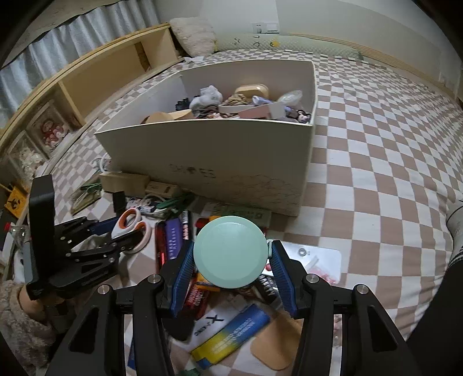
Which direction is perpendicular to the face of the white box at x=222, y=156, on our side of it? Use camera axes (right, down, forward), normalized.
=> x=-0.36, y=0.76, z=-0.55
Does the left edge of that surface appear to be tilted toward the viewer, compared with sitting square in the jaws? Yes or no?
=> no
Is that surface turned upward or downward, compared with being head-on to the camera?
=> down
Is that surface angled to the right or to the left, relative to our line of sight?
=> left
